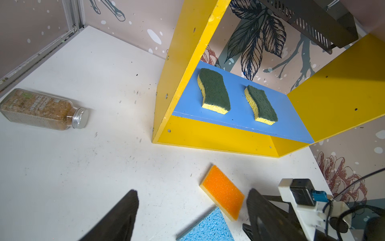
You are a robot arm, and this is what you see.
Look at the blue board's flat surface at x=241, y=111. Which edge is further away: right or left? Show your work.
Normal (right, down, forward): [0.42, -0.52, -0.74]
Result: Right.
